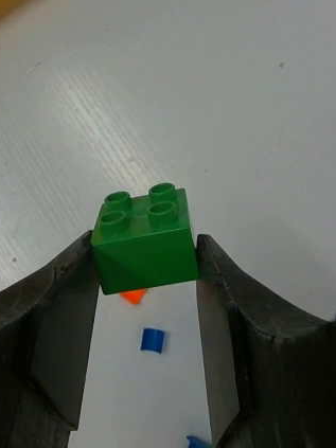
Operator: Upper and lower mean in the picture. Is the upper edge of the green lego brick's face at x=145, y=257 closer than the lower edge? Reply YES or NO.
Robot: YES
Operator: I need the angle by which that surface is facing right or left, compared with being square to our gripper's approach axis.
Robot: 2° right
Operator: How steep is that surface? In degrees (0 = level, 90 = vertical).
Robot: 34°
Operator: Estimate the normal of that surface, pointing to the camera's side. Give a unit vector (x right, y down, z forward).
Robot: (0.03, 0.48, -0.87)
